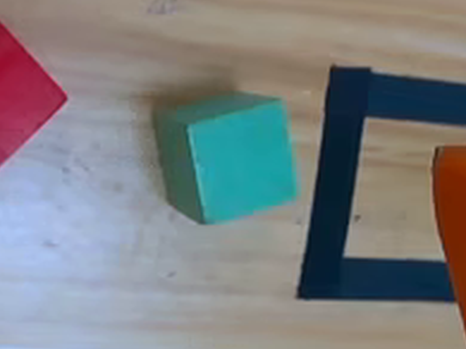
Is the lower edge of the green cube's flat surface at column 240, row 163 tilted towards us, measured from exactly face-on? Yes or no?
No.
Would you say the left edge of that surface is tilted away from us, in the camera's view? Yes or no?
No.
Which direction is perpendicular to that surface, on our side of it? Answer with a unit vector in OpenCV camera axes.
[0.39, 0.14, -0.91]
